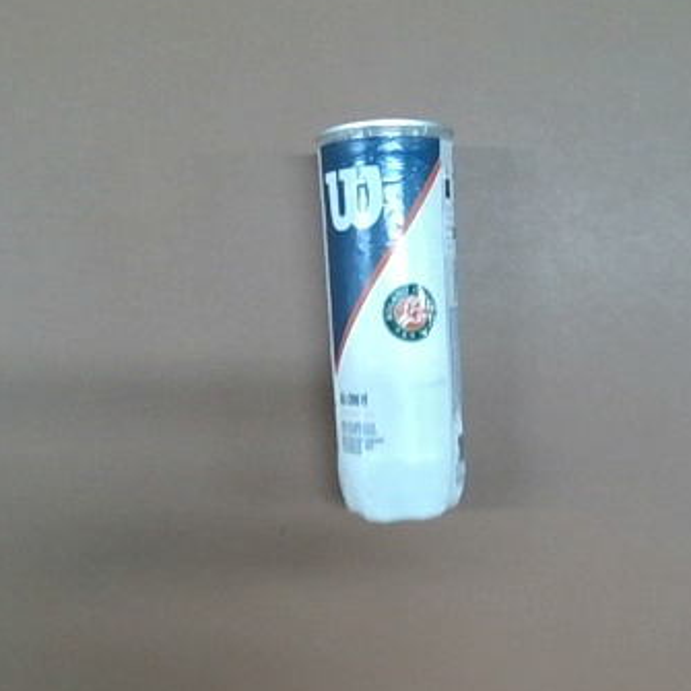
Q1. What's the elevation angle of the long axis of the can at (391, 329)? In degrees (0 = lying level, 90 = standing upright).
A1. 0 deg

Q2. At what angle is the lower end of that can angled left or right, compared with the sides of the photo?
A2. right by 4 deg

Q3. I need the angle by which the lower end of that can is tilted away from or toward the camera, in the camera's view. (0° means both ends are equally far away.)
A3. away from the camera by 2 deg

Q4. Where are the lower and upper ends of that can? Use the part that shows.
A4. (404, 520) and (378, 120)

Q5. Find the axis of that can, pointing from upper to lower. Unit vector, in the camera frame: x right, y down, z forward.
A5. x=0.07, y=1.00, z=0.05

